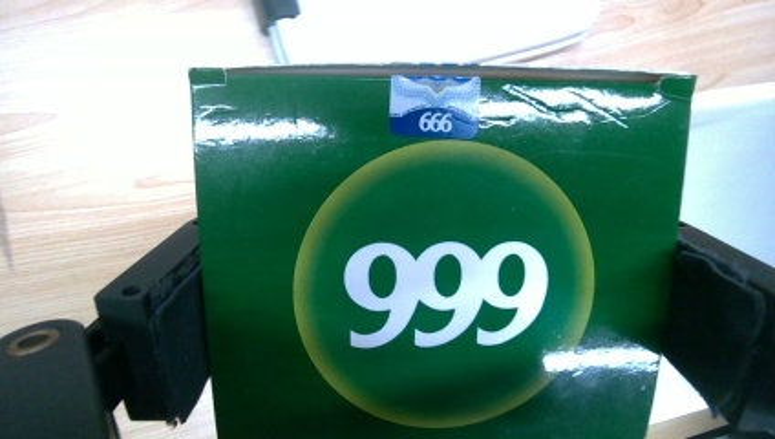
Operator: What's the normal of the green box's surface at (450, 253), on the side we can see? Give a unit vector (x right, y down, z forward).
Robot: x=0.06, y=0.15, z=-0.99
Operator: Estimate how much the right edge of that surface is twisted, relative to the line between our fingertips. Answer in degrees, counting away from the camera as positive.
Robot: 3
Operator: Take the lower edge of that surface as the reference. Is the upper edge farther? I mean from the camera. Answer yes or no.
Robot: no
